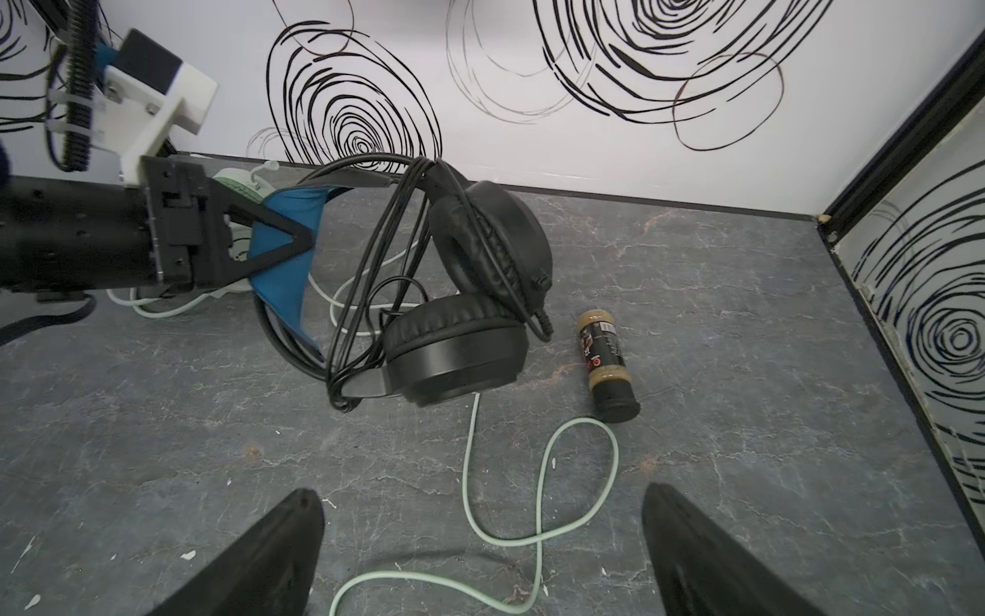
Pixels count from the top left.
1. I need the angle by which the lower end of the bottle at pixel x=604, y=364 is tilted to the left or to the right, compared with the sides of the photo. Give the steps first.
Ends: lower x=617, y=423; upper x=592, y=310
Result: 13° right
